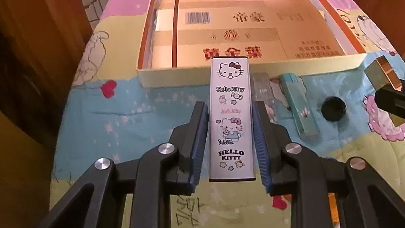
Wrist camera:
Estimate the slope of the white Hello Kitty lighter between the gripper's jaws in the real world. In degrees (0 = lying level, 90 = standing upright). 8°
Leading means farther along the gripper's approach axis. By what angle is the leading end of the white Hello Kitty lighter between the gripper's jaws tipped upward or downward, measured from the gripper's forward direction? 38° up
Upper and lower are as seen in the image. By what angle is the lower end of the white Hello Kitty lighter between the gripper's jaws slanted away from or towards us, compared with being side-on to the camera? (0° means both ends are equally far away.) 21° towards
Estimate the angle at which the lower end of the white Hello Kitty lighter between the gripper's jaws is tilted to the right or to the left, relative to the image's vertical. 3° right
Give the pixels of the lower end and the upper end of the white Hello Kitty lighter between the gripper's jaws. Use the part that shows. column 233, row 181 and column 228, row 57
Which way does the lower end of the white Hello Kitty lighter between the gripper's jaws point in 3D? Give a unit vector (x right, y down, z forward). [-0.02, 0.94, -0.35]
